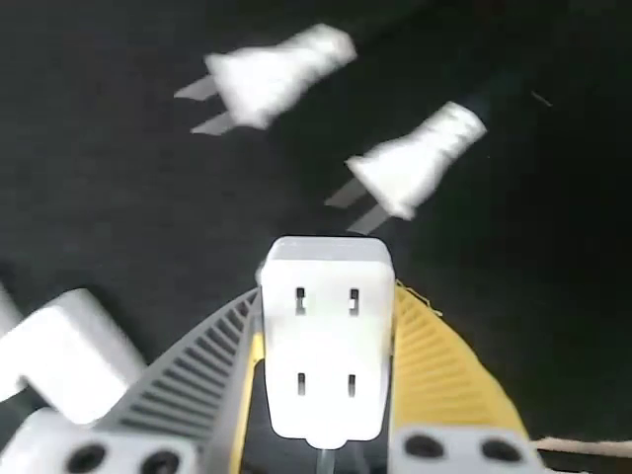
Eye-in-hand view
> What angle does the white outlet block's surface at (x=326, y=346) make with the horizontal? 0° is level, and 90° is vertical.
2 deg
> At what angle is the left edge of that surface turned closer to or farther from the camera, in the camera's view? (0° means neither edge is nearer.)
Farther from the camera by 2 deg
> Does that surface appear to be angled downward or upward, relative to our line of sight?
Downward
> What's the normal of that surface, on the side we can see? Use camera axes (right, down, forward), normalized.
[-0.05, 0.36, -0.93]
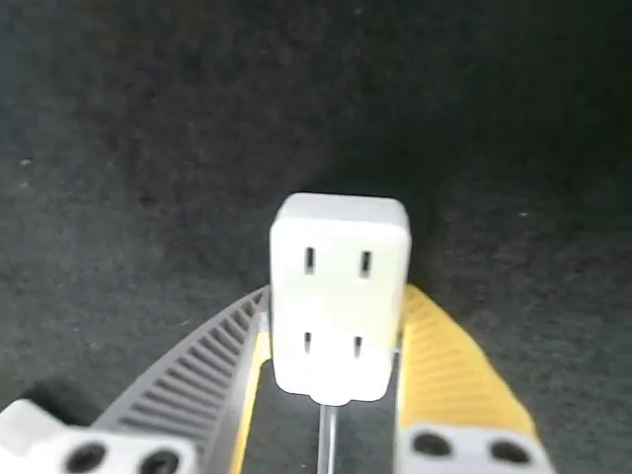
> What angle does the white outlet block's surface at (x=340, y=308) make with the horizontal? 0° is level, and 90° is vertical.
3 deg
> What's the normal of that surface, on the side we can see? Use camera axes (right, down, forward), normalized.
[-0.14, 0.43, -0.89]
